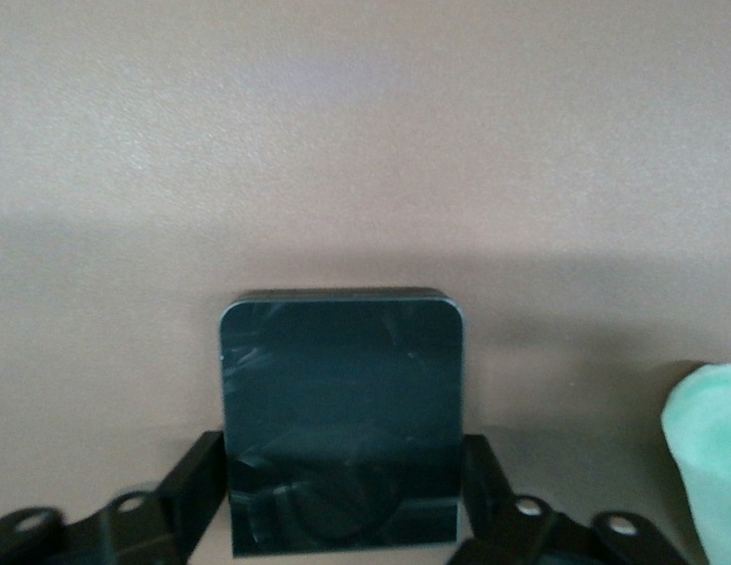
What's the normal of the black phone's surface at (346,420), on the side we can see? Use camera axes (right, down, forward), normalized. (0.04, 0.07, -1.00)
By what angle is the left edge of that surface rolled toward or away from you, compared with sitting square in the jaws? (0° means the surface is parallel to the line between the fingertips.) 3° toward
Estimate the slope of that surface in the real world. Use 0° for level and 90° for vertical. 4°
